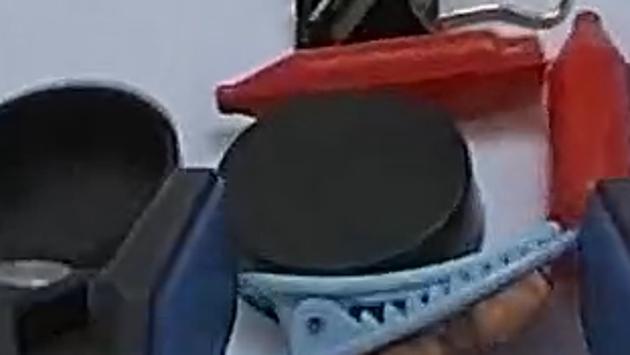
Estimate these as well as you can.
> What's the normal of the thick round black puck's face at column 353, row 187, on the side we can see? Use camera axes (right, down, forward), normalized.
x=-0.11, y=-0.54, z=-0.84
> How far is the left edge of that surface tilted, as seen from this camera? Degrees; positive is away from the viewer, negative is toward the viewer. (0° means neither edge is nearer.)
6
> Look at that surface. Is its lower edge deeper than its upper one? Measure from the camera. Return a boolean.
false
